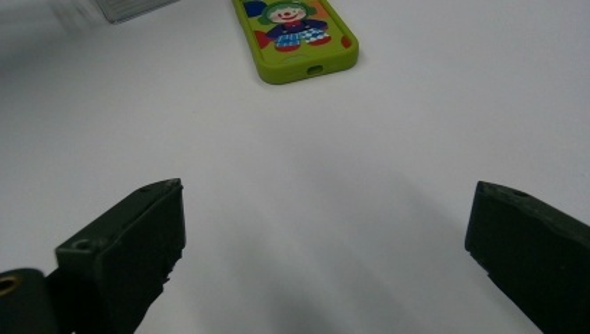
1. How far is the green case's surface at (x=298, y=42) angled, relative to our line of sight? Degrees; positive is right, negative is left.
-7
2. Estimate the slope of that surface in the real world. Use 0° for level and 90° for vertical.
1°
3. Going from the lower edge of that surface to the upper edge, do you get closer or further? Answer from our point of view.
further
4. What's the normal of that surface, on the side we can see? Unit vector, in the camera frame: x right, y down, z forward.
[-0.07, -0.59, -0.80]
